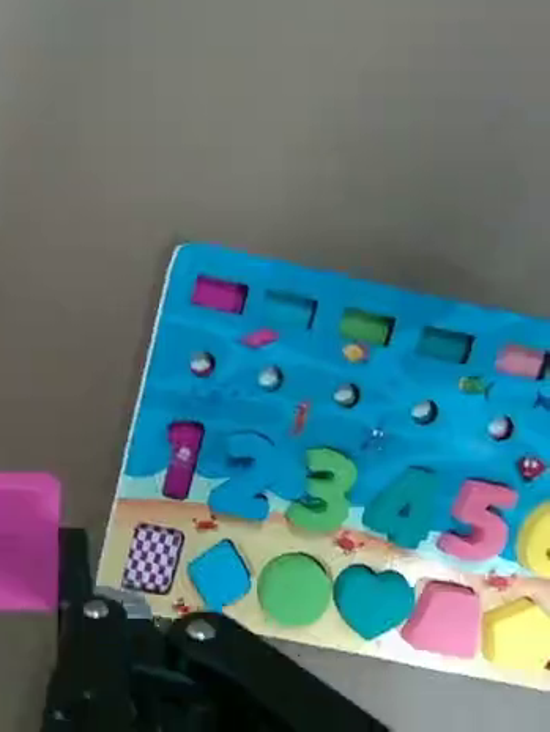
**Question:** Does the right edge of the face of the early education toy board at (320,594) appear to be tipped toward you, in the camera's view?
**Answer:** Nope

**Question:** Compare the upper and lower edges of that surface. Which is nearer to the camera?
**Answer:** Upper

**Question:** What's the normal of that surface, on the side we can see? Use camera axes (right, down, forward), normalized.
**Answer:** (0.36, 0.11, -0.93)

